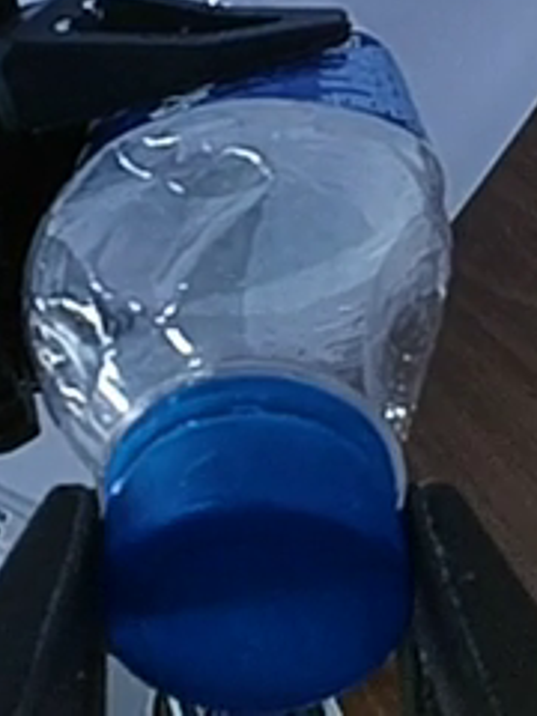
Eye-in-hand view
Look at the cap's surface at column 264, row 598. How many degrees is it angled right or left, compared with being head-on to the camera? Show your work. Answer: Normal (right, down, forward): x=0.02, y=0.32, z=-0.95
Result: Right by 1°.
